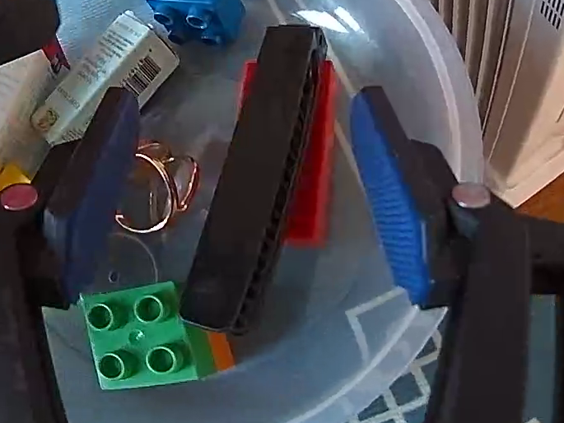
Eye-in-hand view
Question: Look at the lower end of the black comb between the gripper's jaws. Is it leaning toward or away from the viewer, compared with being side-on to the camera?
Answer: Toward

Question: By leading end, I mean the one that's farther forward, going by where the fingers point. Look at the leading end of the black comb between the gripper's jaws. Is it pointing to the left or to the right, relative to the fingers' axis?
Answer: Right

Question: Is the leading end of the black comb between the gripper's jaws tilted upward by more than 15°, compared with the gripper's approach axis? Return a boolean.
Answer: True

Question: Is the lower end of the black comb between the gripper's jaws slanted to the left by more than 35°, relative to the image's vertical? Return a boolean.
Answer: False

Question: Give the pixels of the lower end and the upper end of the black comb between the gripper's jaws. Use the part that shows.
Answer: x=216, y=331 and x=301, y=23

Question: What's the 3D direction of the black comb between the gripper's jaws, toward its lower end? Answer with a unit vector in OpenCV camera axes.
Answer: [-0.21, 0.92, -0.33]

